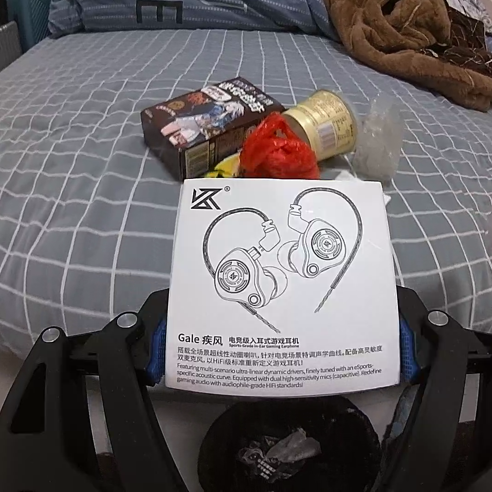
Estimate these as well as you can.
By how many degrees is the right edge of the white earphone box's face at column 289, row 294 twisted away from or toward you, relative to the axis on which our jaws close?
away from me by 2°

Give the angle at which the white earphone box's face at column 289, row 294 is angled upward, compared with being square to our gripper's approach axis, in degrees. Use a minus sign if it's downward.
44

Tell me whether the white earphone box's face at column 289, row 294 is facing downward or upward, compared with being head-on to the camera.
upward

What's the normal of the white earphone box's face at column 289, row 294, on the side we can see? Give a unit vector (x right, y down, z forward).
(-0.07, -0.31, -0.95)

